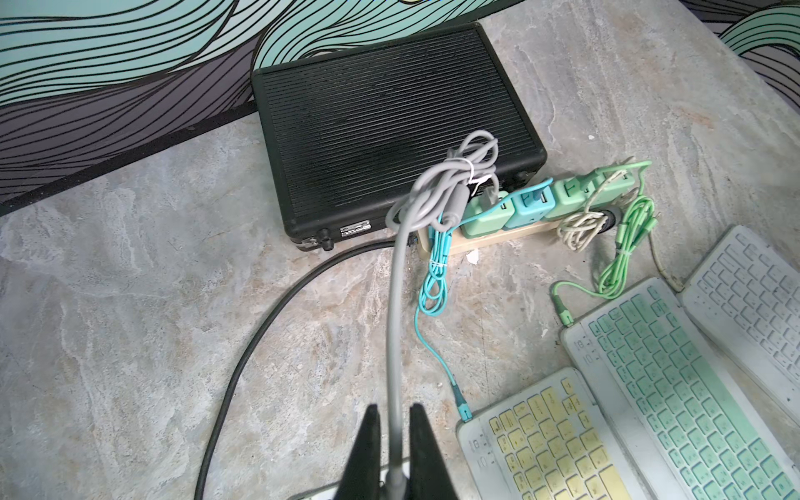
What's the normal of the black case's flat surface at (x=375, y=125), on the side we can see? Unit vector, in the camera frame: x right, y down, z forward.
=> [0.06, -0.29, -0.95]
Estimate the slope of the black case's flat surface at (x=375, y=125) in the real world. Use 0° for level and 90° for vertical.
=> 1°
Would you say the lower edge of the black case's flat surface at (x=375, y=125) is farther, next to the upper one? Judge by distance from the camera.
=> No
